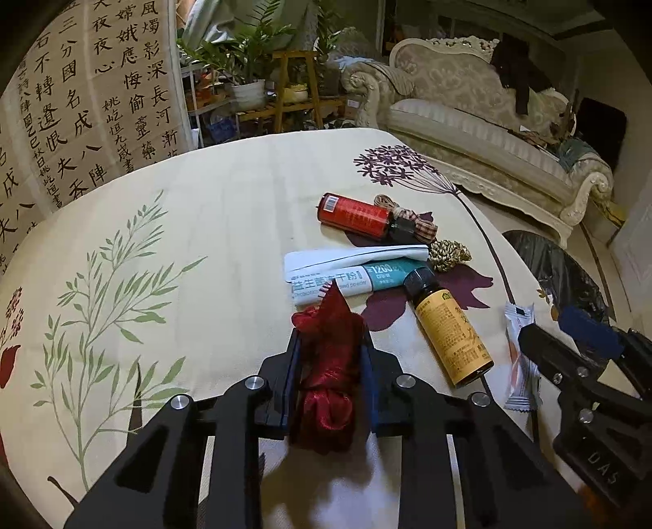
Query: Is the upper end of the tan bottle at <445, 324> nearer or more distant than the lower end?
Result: more distant
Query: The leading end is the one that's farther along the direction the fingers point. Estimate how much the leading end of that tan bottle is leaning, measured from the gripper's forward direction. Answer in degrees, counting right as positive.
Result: -18
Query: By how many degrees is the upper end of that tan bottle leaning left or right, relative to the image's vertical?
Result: 30 degrees left
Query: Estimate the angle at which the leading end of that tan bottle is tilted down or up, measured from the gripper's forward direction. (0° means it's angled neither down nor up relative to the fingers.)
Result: 32 degrees up
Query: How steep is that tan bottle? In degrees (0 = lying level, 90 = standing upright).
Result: 3 degrees
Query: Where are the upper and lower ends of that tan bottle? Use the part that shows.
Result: <412, 271> and <475, 379>
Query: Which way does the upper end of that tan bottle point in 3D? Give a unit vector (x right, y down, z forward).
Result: [-0.26, -0.69, 0.68]
